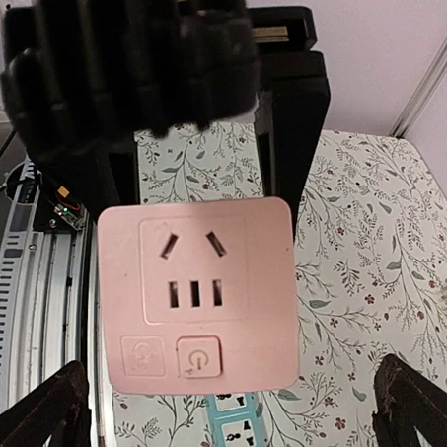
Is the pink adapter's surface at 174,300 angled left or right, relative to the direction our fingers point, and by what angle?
1 deg right.

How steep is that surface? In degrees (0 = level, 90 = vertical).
29 deg.

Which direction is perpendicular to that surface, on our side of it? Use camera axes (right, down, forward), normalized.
[-0.01, -0.13, -0.99]

